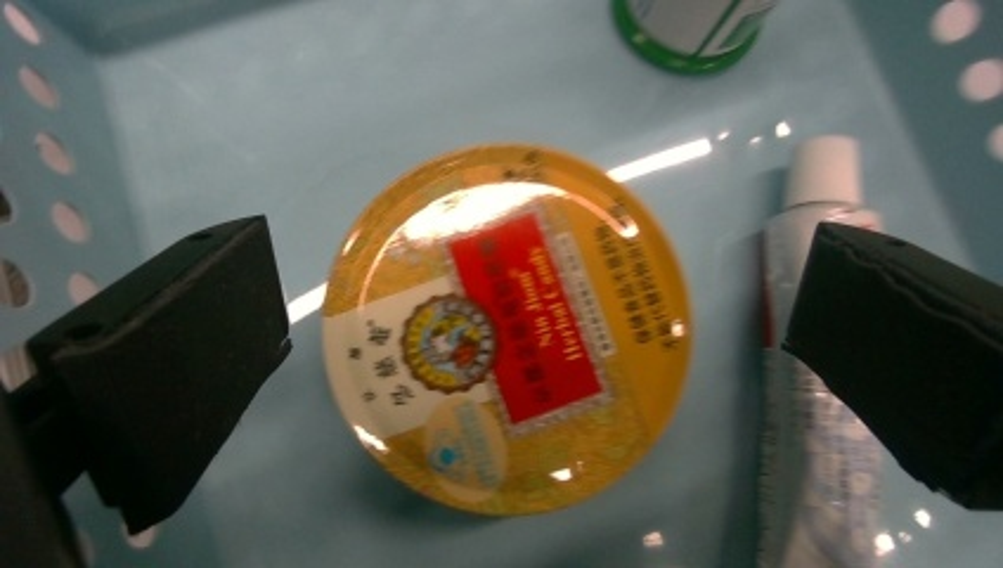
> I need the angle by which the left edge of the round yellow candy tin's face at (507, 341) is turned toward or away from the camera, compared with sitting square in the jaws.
2 degrees toward
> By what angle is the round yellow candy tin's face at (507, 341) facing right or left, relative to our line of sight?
2 degrees right
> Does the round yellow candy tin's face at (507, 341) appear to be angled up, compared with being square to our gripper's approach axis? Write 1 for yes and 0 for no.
1
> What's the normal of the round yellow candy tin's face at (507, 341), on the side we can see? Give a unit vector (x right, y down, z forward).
x=0.03, y=-0.12, z=-0.99
